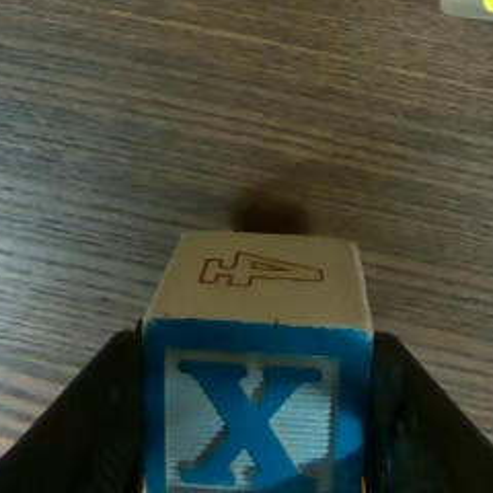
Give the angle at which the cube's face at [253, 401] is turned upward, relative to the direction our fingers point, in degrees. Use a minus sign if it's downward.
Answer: 19
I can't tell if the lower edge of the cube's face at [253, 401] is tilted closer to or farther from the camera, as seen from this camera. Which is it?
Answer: Farther.
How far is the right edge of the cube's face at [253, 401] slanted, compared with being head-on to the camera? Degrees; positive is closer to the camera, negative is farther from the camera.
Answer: 4
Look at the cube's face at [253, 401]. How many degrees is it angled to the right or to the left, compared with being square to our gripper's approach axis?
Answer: Left by 4 degrees.
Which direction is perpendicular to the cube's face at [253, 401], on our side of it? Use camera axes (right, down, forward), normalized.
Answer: x=-0.08, y=0.28, z=-0.96
